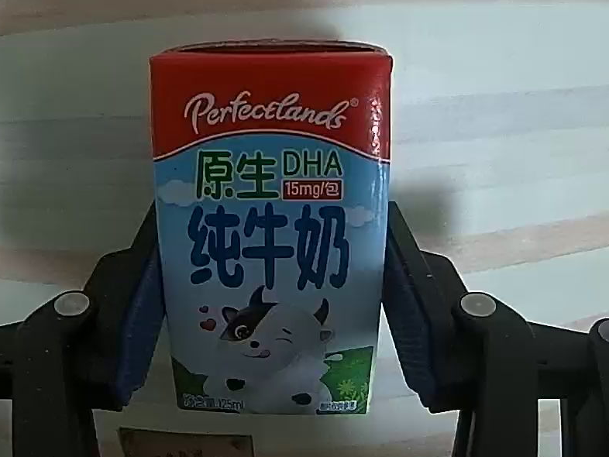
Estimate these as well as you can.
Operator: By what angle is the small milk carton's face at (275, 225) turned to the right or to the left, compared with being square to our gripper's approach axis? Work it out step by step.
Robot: Normal (right, down, forward): x=0.05, y=0.33, z=-0.94
Fingers: x=-0.06, y=-0.52, z=0.85
Result: 1 degree left
